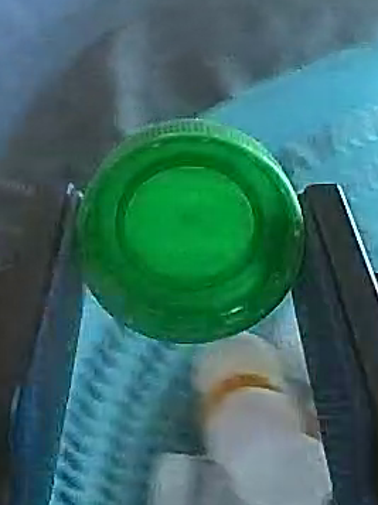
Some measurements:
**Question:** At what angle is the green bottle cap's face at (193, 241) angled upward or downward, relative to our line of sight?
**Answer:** down by 6 degrees

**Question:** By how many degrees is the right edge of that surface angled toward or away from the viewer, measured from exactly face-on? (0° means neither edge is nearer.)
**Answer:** toward by 5 degrees

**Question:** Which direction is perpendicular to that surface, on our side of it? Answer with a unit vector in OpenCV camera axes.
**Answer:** (-0.09, 0.12, -0.99)

